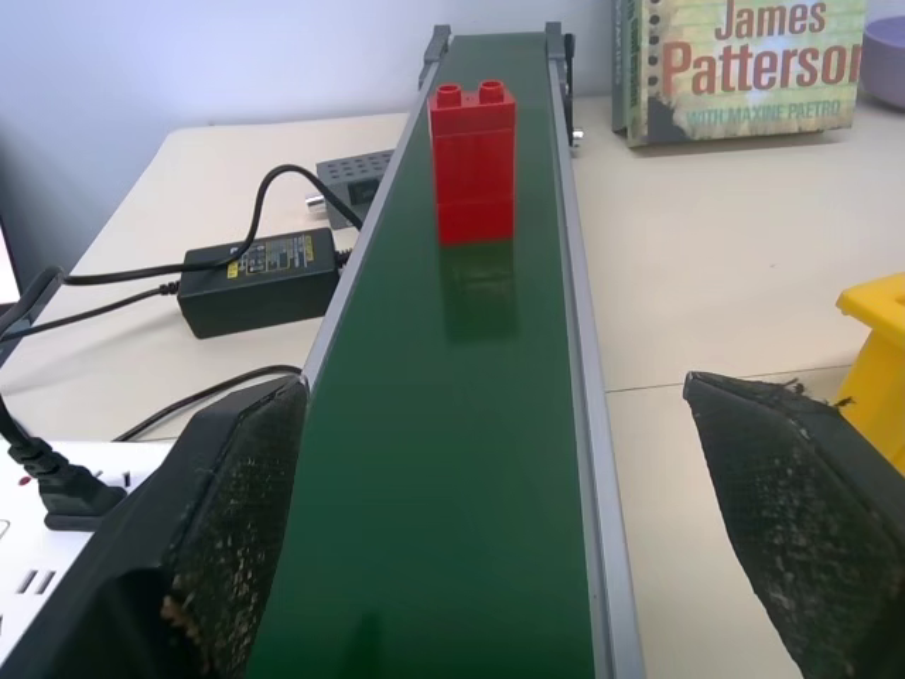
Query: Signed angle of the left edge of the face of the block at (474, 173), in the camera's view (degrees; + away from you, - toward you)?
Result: -6
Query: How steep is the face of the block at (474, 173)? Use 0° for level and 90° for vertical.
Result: 88 degrees.
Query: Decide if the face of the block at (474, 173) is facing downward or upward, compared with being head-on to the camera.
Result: Down.
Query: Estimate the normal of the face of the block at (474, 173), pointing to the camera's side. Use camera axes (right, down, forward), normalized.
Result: x=0.07, y=0.62, z=-0.78
